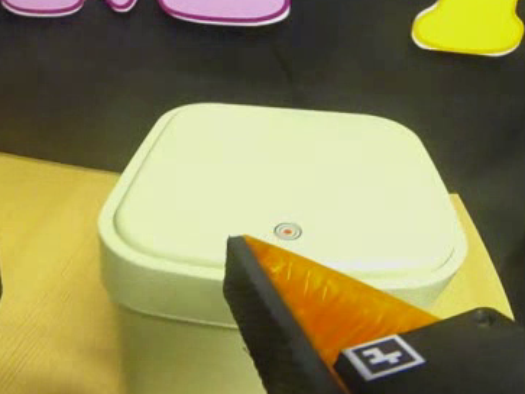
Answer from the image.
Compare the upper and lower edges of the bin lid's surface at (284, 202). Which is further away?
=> Upper
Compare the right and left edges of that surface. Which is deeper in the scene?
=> Right
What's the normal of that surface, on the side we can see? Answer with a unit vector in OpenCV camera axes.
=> [0.13, -0.76, -0.63]
